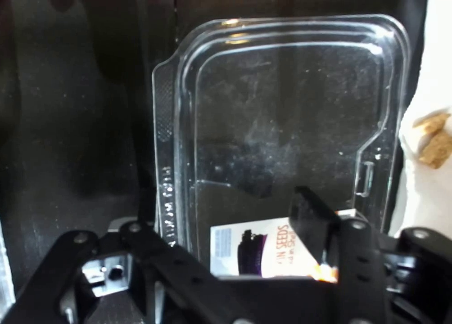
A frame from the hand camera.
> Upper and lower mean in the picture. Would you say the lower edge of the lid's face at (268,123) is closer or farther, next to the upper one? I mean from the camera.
Farther.
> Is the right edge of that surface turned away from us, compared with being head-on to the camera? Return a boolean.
True
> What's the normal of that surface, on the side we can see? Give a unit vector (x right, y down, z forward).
x=0.37, y=0.28, z=-0.89
